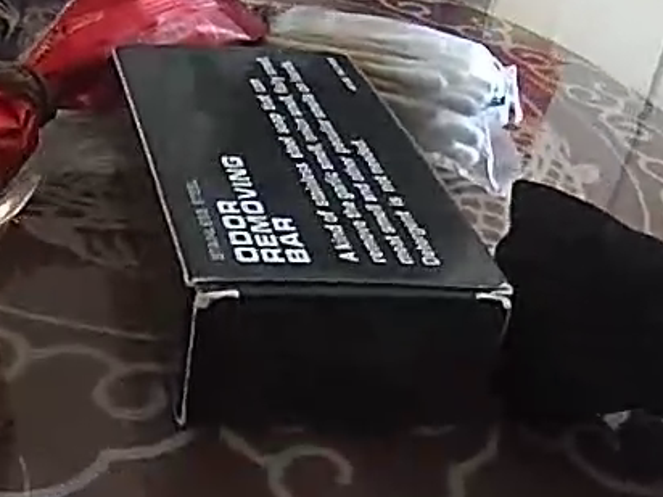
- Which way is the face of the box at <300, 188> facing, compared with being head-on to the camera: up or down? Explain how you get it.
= Normal (right, down, forward): [0.19, -0.80, -0.57]
Result: up
